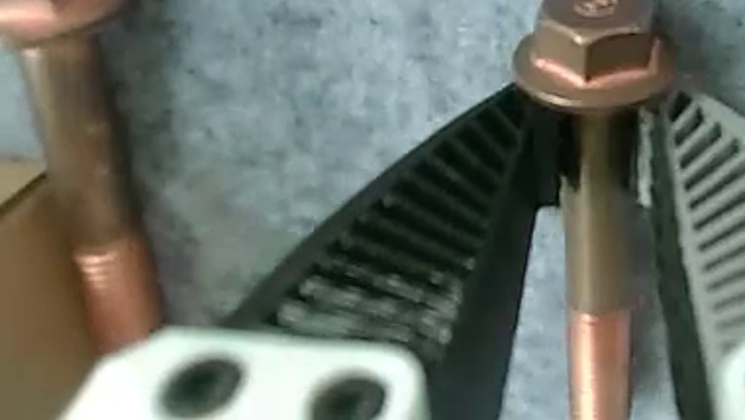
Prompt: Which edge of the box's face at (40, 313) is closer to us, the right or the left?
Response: the left edge

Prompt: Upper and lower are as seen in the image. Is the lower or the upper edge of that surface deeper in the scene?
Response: the lower edge

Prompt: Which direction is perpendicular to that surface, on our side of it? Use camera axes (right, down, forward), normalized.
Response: x=0.93, y=0.09, z=-0.35

